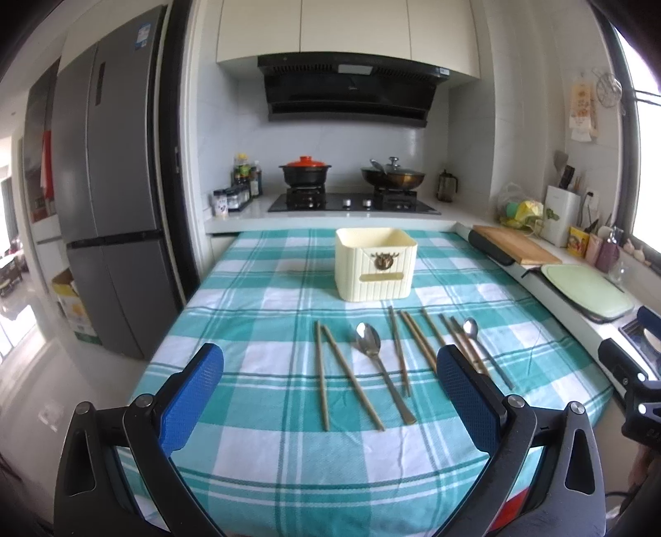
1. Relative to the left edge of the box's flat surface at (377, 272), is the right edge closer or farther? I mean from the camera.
Farther
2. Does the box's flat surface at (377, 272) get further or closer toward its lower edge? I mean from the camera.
Further
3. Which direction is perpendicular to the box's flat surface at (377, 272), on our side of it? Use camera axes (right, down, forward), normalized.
[0.12, 0.45, -0.88]
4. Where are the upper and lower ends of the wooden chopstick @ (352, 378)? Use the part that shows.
(322, 324) and (383, 431)
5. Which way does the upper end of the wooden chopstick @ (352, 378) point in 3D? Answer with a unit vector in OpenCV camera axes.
[-0.34, -0.41, 0.85]
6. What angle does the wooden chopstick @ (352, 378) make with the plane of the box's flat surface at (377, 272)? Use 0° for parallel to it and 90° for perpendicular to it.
77°
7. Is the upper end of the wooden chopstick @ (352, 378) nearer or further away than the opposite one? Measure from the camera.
Further away
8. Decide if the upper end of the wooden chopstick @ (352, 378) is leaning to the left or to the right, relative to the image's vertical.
Left
